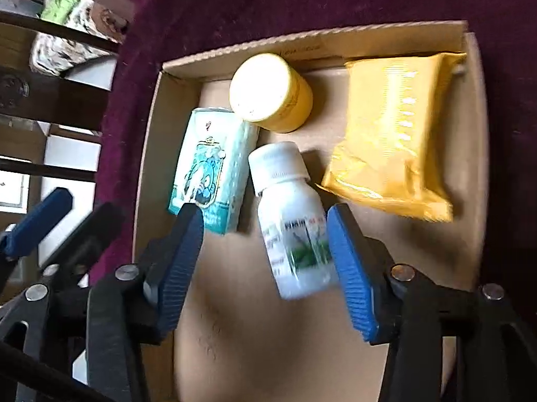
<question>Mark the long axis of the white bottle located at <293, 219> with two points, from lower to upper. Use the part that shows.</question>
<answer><313, 294> and <273, 143></answer>
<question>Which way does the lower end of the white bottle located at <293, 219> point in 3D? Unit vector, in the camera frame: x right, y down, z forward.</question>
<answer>x=0.22, y=0.92, z=-0.31</answer>
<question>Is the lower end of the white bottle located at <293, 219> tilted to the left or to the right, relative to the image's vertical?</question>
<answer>To the right</answer>
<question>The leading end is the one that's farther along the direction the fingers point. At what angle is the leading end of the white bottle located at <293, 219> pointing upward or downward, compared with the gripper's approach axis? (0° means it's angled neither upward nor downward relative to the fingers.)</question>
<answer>Upward by 45 degrees</answer>
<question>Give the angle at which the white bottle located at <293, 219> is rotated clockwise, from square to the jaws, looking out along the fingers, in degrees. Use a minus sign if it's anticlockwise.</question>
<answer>-18</answer>
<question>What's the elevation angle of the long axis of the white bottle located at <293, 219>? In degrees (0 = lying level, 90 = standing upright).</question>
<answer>8 degrees</answer>
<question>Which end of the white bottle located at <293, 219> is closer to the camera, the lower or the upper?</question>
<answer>The lower end</answer>
